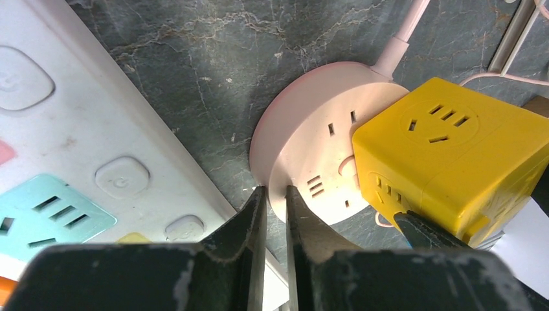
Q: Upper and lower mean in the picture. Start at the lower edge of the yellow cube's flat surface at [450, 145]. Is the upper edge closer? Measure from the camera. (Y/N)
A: N
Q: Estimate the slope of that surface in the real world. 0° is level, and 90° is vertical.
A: 87°
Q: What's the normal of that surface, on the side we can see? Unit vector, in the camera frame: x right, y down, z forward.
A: [-0.35, -0.65, -0.68]
